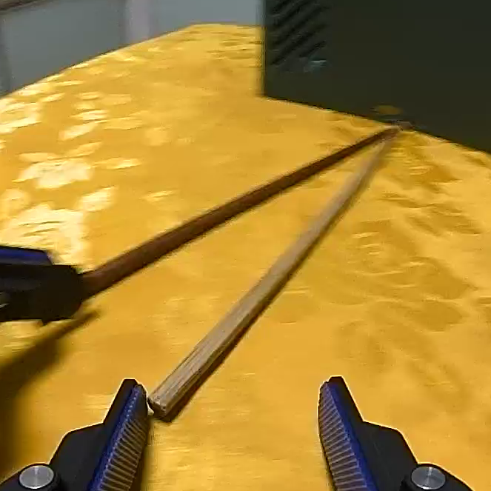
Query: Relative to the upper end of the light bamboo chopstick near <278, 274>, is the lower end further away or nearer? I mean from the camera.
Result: nearer
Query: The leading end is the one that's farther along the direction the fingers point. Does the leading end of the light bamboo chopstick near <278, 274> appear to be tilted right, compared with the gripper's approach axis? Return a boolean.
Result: true
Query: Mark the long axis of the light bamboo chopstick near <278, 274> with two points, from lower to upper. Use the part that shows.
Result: <154, 415> and <399, 131>
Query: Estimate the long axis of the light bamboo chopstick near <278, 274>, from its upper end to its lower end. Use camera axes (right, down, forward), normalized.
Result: [-0.51, 0.49, -0.70]
